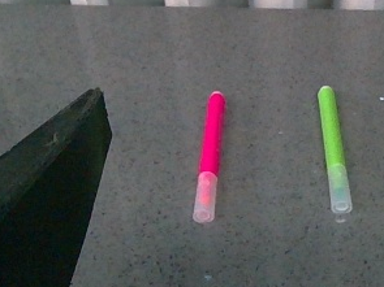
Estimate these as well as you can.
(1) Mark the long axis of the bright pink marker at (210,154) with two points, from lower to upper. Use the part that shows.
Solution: (202,222) and (217,91)
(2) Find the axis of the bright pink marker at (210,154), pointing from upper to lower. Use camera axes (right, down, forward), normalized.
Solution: (-0.11, 0.74, -0.67)
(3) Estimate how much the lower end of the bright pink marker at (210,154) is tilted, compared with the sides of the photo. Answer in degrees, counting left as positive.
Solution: 7
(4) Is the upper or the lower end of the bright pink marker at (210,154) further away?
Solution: Upper
